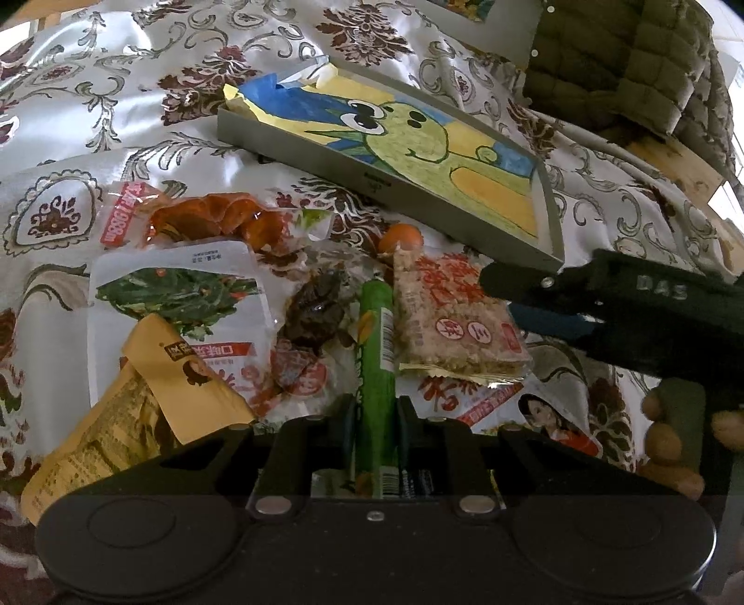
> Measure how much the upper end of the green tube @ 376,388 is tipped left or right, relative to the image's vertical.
1° right
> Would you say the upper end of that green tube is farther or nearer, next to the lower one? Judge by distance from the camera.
Farther
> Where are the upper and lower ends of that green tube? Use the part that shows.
377,279 and 375,497
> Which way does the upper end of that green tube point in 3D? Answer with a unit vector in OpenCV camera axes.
x=0.02, y=-0.73, z=0.68
